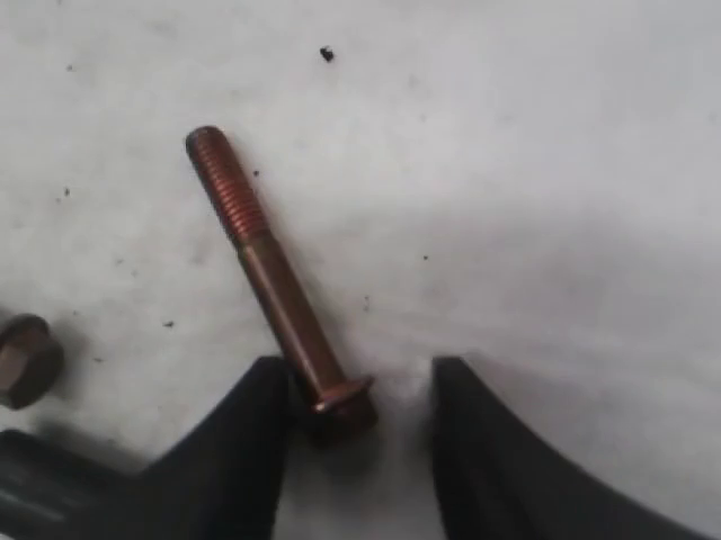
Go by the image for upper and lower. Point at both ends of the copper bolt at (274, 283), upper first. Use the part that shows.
(199, 127) and (348, 438)
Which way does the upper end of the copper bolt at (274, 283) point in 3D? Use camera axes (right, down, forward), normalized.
x=-0.45, y=-0.88, z=0.14
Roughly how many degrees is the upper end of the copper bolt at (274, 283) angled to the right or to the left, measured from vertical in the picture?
26° to the left
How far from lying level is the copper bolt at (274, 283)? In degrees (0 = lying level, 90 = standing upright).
6°
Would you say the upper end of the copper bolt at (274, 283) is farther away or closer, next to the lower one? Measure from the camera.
farther away
